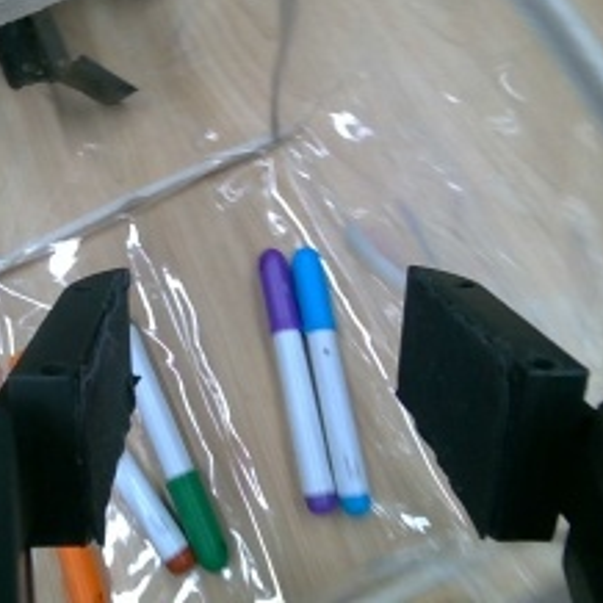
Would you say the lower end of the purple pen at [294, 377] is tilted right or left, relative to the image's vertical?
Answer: Right
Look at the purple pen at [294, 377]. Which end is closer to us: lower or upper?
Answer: Lower
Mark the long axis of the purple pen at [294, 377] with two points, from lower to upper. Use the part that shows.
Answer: [322, 513] and [269, 251]
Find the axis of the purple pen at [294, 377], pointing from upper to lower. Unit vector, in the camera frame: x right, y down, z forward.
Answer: (0.20, 0.94, -0.27)
